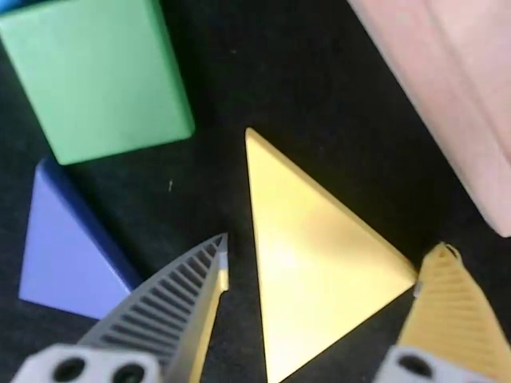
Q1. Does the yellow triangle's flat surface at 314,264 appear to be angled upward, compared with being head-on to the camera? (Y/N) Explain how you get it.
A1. Normal (right, down, forward): [0.00, 0.43, -0.90]
Result: N

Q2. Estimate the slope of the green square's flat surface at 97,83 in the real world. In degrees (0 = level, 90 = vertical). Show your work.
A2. Normal (right, down, forward): [0.02, 0.42, -0.91]
Up: [0.04, 0.44, -0.90]
Result: 2 degrees

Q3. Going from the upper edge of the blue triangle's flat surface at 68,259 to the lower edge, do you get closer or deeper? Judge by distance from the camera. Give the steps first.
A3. Normal (right, down, forward): [-0.02, 0.43, -0.90]
Result: Deeper

